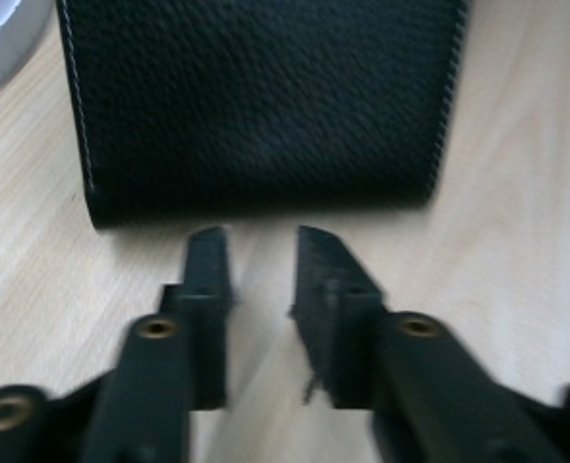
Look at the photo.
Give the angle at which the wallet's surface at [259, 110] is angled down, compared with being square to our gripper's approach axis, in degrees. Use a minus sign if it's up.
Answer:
0
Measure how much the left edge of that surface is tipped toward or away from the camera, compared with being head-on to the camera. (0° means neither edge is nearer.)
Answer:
8° toward.
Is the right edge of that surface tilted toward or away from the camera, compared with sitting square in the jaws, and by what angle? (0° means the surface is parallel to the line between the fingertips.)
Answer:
4° away.
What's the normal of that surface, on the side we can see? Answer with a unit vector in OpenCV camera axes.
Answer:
[0.20, 0.31, -0.93]
